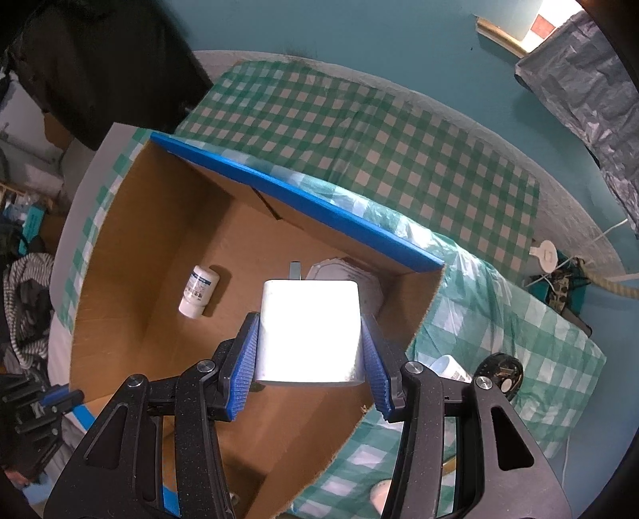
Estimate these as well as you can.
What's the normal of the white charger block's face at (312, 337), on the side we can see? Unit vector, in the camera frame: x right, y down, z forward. [0.03, -0.38, -0.92]
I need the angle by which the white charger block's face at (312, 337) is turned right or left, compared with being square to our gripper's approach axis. Left by 1°
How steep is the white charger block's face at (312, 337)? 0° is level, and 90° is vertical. 16°
